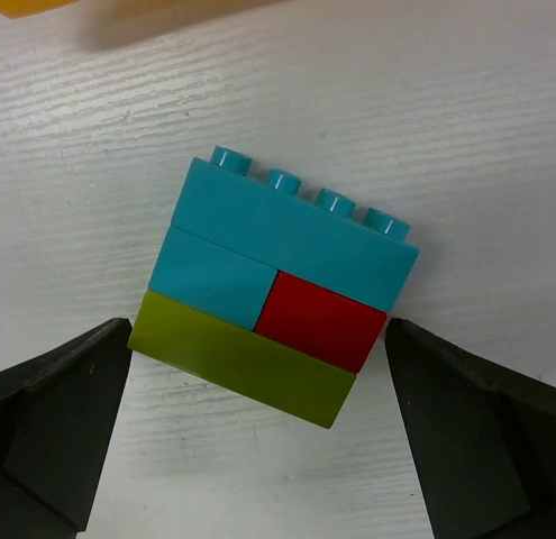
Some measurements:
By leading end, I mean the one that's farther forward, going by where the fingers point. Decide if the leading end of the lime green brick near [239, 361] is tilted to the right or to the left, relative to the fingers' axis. left
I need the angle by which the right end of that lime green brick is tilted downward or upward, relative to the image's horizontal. 23° down
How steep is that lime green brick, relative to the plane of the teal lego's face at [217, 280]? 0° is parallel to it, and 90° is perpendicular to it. 1°
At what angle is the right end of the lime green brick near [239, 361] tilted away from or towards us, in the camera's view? 3° away
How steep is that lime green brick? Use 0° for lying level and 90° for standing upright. 0°
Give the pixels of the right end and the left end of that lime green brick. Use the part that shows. [345, 405] and [135, 317]
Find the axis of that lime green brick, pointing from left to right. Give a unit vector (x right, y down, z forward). x=0.92, y=0.39, z=0.06
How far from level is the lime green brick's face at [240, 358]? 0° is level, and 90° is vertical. 1°
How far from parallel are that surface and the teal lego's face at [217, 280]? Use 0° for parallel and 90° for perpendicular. 3°
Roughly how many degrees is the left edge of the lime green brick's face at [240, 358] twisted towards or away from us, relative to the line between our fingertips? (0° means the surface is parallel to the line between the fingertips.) 4° away
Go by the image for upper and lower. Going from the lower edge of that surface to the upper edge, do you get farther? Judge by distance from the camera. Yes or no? no
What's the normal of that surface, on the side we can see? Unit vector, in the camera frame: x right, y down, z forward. x=-0.04, y=0.24, z=-0.97
